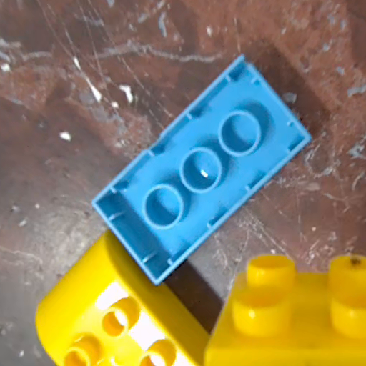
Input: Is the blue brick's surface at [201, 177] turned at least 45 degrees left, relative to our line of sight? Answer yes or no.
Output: No
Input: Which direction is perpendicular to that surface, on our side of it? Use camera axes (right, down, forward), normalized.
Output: (-0.38, 0.09, -0.92)
